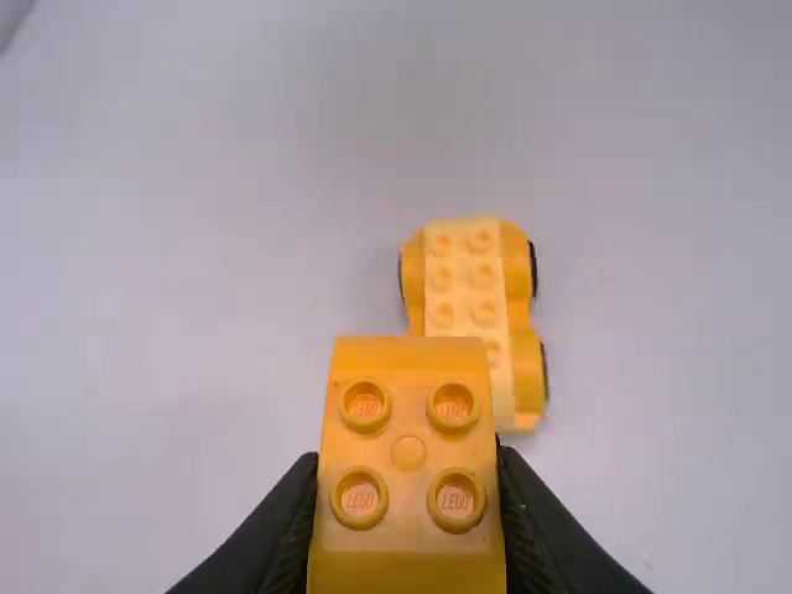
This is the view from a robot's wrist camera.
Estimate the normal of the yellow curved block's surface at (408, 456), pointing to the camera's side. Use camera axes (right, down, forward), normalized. [-0.02, -0.52, -0.85]
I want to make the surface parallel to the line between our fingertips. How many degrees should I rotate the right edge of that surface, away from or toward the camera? 0°
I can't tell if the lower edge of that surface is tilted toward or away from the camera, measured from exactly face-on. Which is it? toward
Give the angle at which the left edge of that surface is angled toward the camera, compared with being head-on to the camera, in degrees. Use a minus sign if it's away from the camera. 0
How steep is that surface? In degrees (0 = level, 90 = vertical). 11°
